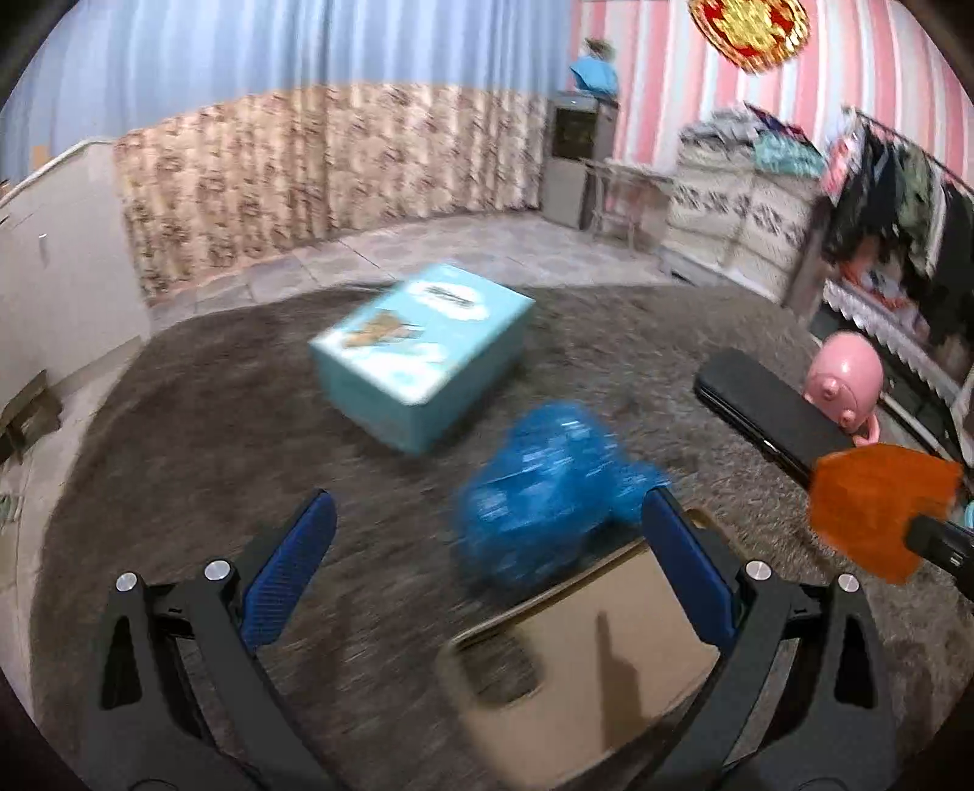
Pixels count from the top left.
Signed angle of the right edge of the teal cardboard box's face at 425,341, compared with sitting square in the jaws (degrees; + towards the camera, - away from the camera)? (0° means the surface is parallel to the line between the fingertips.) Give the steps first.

Normal (right, down, forward): (0.11, -0.66, -0.75)
Line between the fingertips: (1.00, 0.01, 0.01)
Result: -5

